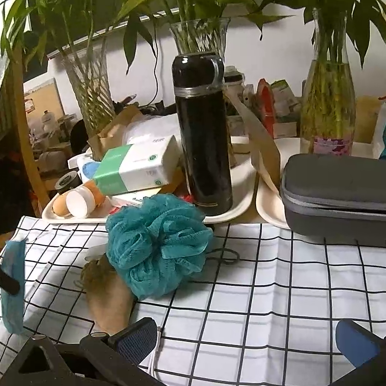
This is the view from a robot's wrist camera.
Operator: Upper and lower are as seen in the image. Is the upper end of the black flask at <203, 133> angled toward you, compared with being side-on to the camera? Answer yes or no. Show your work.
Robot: Ends: upper <193, 52>; lower <216, 215>
Axis, lower to upper (right, down, forward): x=-0.18, y=-0.81, z=-0.56
Result: Yes.
